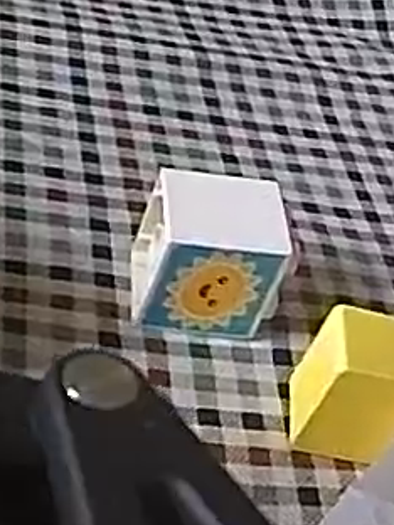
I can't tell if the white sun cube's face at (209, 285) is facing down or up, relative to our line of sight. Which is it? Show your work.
Normal (right, down, forward): [0.12, 0.64, -0.76]
Result: Down.
